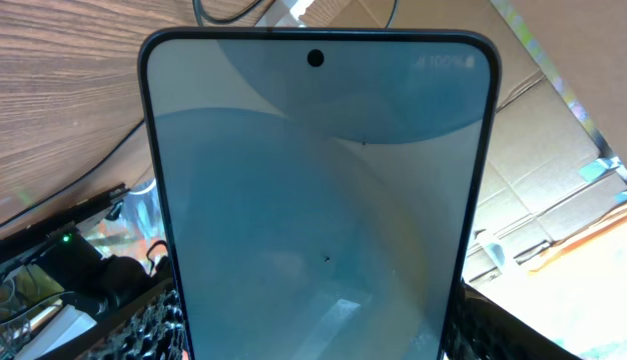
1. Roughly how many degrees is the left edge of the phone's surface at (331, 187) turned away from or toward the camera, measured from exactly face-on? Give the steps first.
Normal (right, down, forward): [-0.06, 0.35, -0.94]
Result: away by 1°
